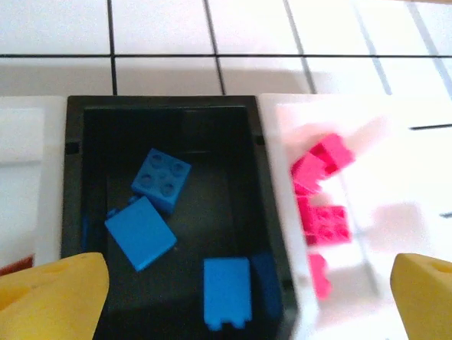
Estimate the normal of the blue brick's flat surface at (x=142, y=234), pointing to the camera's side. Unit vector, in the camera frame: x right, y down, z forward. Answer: (0.21, -0.32, -0.93)
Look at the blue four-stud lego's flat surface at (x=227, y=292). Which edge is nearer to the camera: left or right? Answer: the left edge
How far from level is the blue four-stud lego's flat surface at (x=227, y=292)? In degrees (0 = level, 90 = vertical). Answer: 1 degree
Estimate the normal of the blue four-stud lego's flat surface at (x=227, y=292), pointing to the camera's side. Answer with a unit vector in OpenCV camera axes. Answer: (0.20, -0.30, -0.93)
